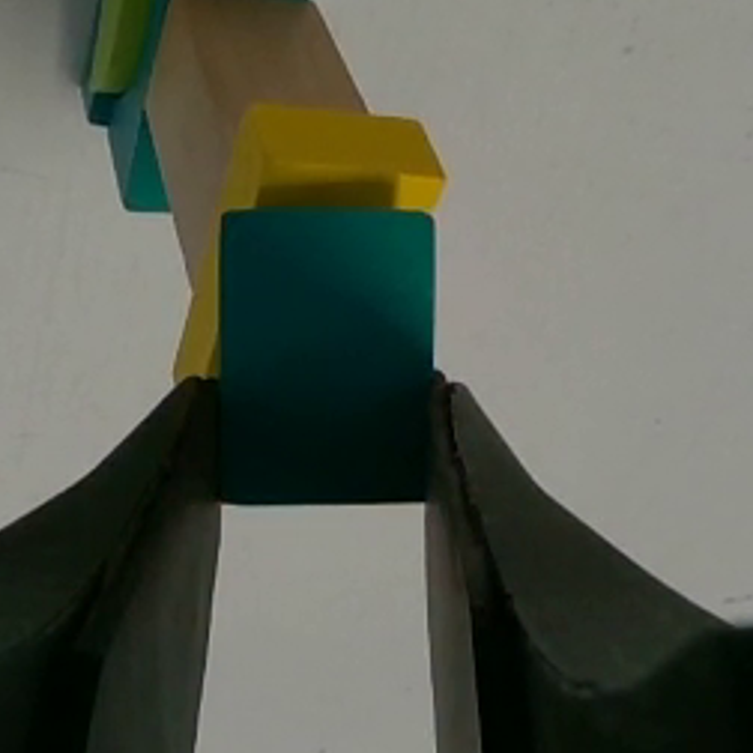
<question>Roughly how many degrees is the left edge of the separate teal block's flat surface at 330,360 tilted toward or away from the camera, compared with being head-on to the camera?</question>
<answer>Toward by 3°.</answer>
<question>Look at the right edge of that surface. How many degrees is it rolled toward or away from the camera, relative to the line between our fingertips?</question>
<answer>Away by 5°.</answer>
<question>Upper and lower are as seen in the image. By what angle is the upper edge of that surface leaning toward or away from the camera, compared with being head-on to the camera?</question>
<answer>Toward by 3°.</answer>
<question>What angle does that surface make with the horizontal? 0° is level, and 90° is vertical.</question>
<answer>47°.</answer>
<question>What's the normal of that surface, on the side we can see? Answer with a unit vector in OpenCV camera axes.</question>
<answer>(0.09, 0.06, -0.99)</answer>
